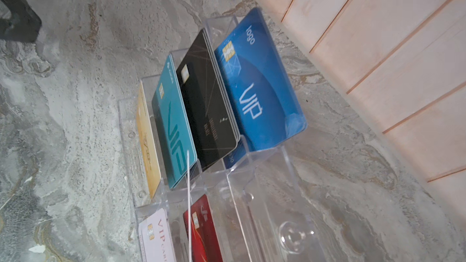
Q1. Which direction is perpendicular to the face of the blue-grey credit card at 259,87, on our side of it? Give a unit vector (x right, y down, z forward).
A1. x=-0.53, y=-0.23, z=-0.82

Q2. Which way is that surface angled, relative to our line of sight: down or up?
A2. Up.

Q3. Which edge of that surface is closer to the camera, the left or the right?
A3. Right.

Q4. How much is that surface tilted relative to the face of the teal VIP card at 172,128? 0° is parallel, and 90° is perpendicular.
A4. 15 degrees.

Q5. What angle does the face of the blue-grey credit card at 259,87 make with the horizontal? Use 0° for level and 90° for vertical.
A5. 51 degrees.

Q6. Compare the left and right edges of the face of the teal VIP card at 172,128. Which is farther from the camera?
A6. Left.

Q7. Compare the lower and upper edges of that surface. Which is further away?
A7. Upper.

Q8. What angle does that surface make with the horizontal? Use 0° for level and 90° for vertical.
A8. 66 degrees.

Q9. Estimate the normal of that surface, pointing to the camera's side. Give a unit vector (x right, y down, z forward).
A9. x=-0.73, y=-0.11, z=-0.68

